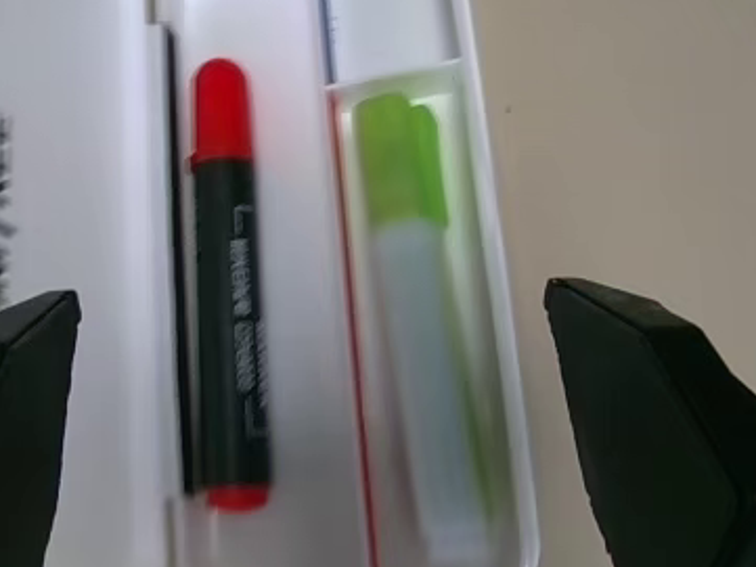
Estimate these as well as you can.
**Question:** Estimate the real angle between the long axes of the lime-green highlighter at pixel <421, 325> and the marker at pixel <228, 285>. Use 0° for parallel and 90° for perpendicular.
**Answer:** 10°.

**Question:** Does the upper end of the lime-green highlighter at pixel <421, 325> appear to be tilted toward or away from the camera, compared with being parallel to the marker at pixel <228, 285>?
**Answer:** Toward.

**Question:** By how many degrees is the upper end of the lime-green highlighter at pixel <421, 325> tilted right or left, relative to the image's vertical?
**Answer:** 8° left.

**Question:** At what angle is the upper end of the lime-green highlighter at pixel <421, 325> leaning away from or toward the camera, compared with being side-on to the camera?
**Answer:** 2° away.

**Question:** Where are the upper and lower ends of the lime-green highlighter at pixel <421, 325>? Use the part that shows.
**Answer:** <388, 93> and <455, 566>

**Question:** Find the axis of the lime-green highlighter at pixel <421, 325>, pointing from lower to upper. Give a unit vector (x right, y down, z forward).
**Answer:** x=-0.14, y=-0.99, z=0.08

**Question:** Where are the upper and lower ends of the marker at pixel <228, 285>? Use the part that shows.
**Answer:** <219, 59> and <238, 511>

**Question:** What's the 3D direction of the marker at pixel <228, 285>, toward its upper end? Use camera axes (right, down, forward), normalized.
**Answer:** x=-0.09, y=-0.96, z=0.25

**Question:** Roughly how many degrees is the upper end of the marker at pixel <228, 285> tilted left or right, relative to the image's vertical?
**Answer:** 2° left.

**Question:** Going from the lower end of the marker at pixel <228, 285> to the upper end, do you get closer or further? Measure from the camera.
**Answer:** Further.

